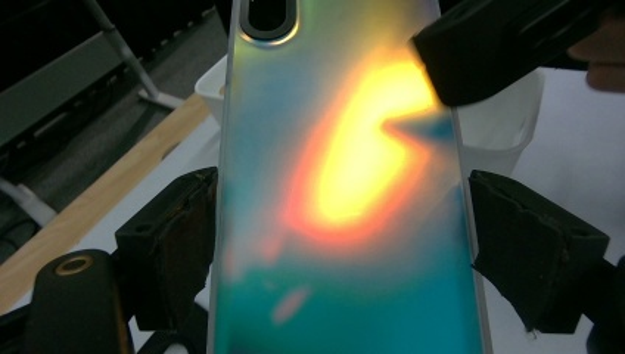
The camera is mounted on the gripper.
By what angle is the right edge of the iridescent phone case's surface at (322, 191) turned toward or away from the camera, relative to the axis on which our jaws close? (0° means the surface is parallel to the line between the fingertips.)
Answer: away by 2°
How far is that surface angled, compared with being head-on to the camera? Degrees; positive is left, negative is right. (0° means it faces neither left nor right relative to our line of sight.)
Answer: -3
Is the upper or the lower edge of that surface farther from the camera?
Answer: upper
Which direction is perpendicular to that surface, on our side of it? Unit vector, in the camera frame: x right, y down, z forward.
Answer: x=0.03, y=-0.25, z=-0.97
